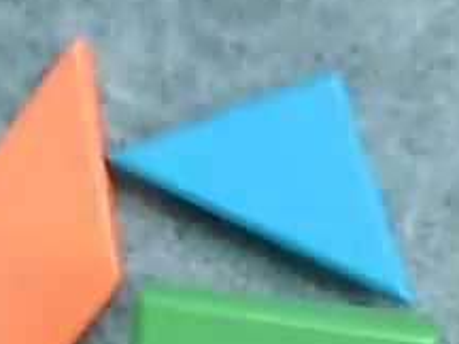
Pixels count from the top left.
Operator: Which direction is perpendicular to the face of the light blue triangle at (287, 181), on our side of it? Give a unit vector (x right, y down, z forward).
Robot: x=-0.06, y=0.02, z=-1.00
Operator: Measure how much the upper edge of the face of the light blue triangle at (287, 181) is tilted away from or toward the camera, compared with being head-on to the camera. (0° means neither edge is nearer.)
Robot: Toward by 2 degrees.
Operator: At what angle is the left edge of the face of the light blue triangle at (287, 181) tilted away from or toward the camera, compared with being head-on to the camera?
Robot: 0 degrees.
